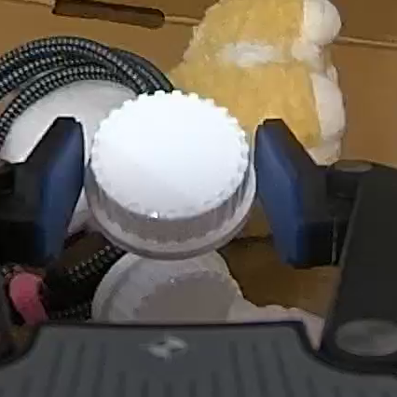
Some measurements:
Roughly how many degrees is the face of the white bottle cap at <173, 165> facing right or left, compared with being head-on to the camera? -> 0 degrees.
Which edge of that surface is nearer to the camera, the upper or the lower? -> Lower.
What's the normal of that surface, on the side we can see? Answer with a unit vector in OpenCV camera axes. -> (0.03, -0.56, -0.83)
